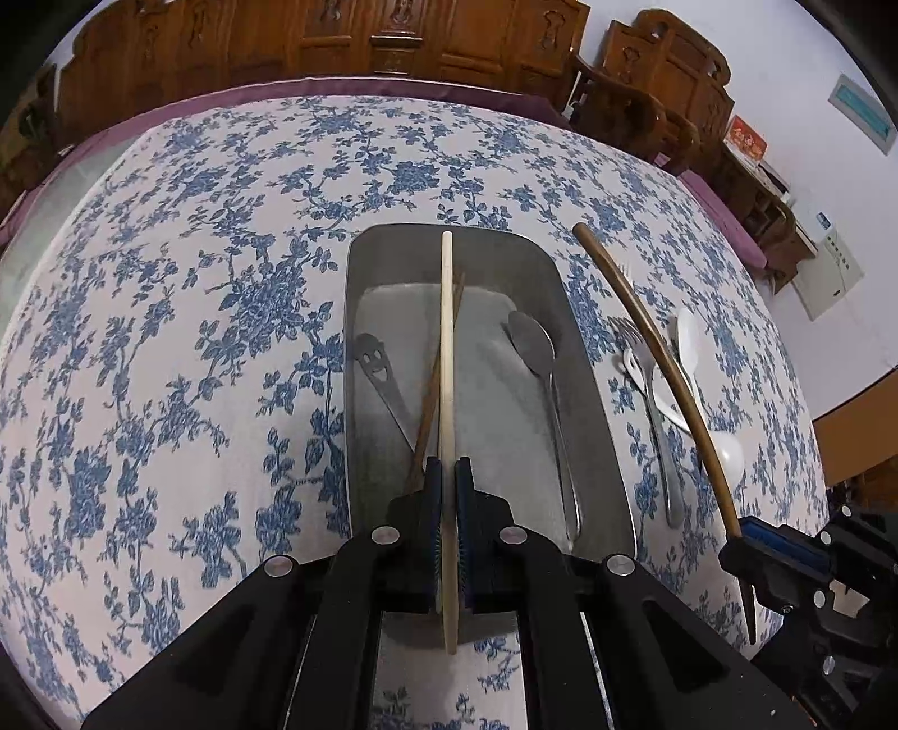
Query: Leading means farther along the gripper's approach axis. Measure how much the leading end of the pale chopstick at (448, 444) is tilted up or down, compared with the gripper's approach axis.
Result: Up by 49 degrees
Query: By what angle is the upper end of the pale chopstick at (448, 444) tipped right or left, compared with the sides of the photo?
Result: Left by 1 degree
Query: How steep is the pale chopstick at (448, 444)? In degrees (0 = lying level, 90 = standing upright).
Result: 0 degrees
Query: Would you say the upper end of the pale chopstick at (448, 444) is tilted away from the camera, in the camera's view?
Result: Yes
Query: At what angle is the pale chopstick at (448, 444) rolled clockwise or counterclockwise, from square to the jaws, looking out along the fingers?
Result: Counterclockwise by 1 degree
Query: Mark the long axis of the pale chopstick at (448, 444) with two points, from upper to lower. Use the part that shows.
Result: (445, 231) and (451, 654)
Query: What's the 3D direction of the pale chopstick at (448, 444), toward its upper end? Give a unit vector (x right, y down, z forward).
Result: [-0.01, -0.88, 0.47]
